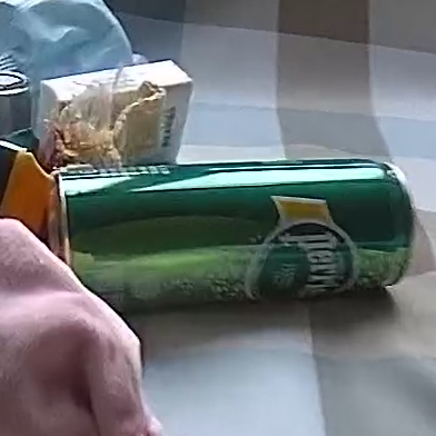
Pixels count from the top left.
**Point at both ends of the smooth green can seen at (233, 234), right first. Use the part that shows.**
(413, 224) and (52, 248)

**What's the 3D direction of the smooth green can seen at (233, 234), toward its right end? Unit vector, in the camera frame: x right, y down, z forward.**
[0.97, -0.07, 0.23]

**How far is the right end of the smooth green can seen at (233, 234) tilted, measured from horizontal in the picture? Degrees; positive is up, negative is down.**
4

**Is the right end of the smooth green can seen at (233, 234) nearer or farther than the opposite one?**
Farther

